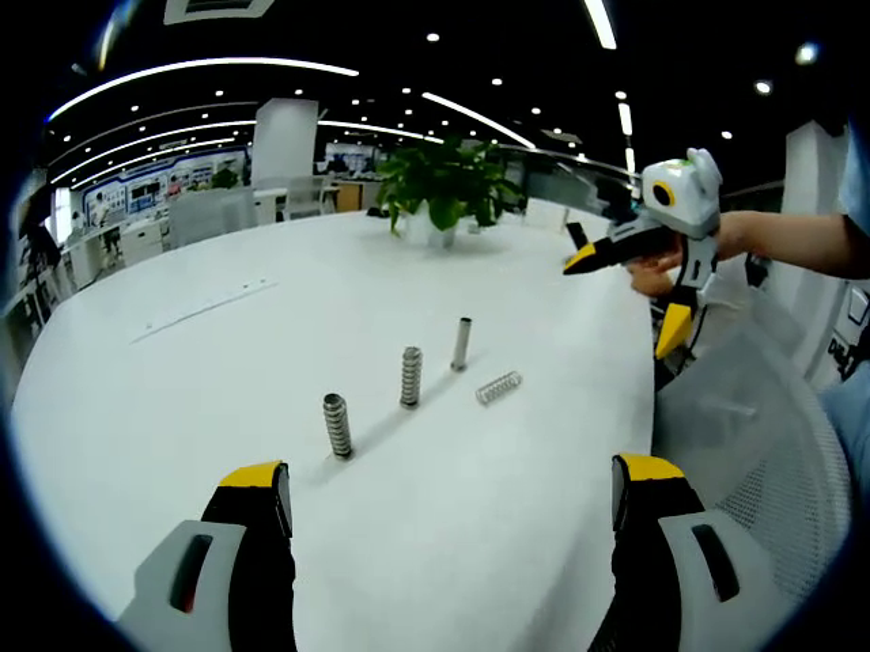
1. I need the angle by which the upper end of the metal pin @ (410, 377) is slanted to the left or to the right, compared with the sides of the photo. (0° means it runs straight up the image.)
to the right by 4 deg
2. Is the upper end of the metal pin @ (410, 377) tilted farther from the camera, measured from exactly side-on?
no
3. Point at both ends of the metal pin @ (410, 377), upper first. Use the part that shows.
(413, 347) and (409, 408)
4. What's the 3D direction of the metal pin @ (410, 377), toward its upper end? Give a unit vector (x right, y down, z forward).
(0.10, -0.85, -0.51)
